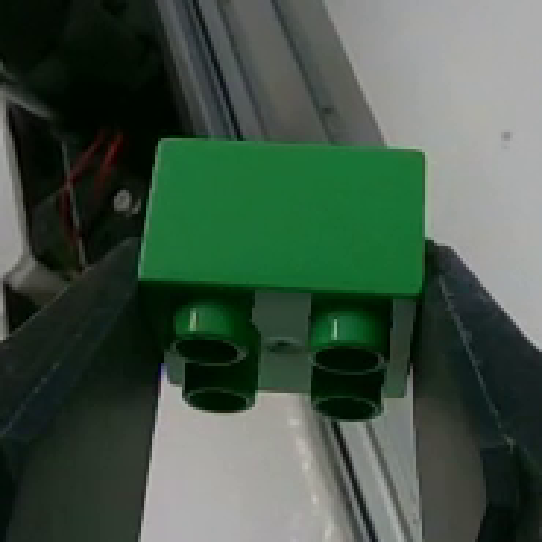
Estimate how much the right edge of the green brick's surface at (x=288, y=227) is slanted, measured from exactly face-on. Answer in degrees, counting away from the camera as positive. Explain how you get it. Normal (right, down, forward): (-0.06, -0.31, -0.95)
Result: -3
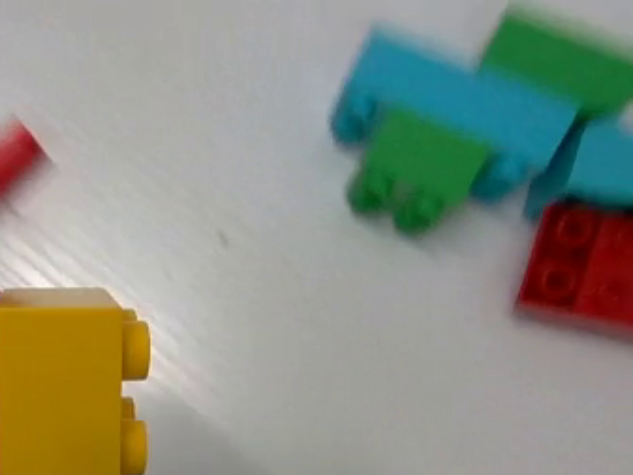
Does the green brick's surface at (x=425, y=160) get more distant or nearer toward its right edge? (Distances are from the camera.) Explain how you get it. Normal (right, down, forward): (0.09, -0.17, -0.98)
Result: more distant
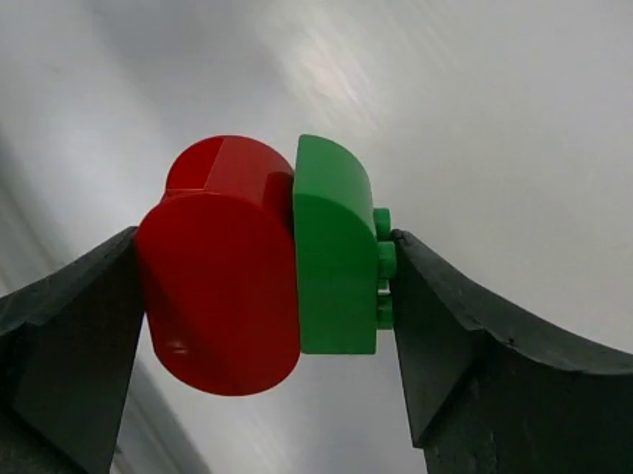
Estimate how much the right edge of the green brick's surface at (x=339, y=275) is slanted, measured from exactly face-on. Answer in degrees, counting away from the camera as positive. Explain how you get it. Normal (right, down, forward): (0.00, 0.51, -0.86)
Result: 2
